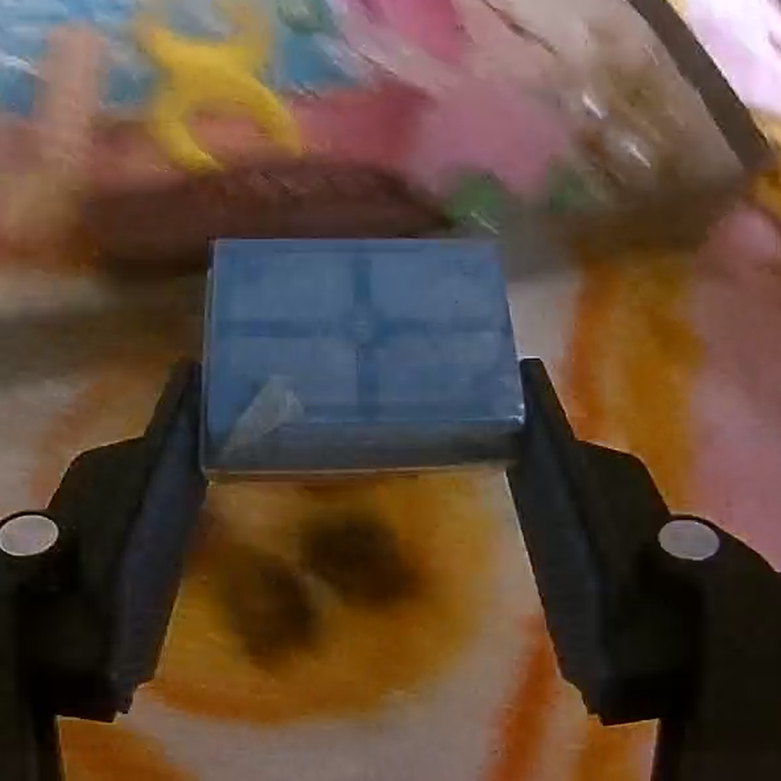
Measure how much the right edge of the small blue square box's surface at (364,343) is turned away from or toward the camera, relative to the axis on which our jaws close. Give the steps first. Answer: Normal (right, down, forward): [0.19, -0.21, -0.96]
Line between the fingertips: [1.00, 0.00, 0.06]
Result: 8 deg away from the camera.
